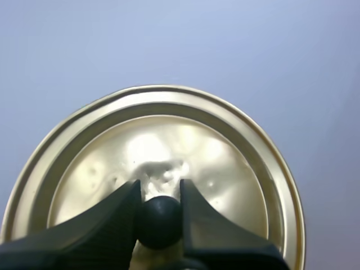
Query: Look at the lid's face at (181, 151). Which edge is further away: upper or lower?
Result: Upper
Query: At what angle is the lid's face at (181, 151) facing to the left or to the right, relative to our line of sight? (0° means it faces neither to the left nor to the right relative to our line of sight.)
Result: Right by 2°
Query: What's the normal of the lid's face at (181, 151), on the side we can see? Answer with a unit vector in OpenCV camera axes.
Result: x=0.03, y=-0.23, z=-0.97
